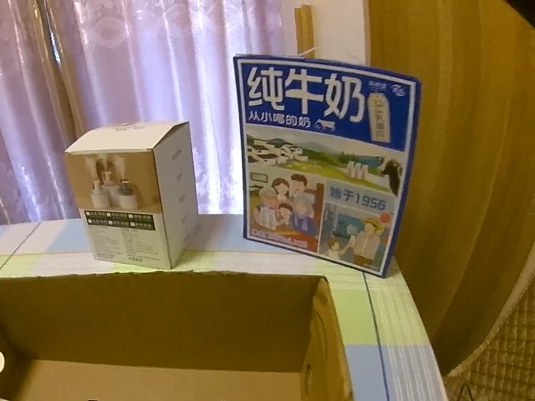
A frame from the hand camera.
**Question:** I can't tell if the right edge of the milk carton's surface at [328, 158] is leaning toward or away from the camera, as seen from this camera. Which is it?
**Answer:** toward

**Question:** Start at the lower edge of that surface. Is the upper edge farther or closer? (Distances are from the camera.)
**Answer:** closer

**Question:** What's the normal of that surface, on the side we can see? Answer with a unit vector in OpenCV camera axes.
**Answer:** [-0.33, 0.41, -0.85]

